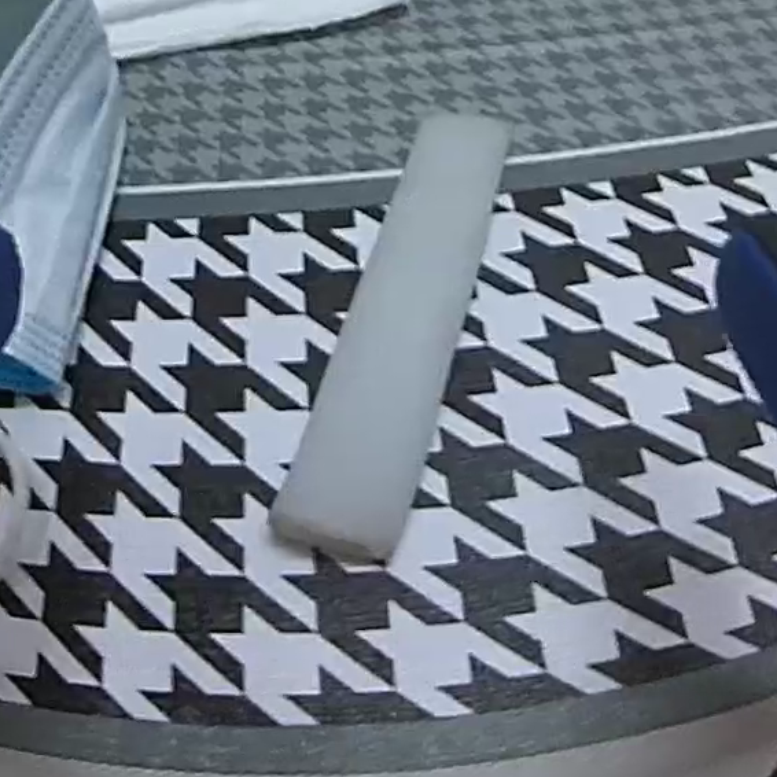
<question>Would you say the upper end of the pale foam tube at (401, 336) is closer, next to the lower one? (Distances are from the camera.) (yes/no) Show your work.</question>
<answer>Ends: upper (464, 111); lower (333, 557)
Axis, lower to upper (right, down, forward): (0.24, -0.86, 0.44)
Result: no</answer>
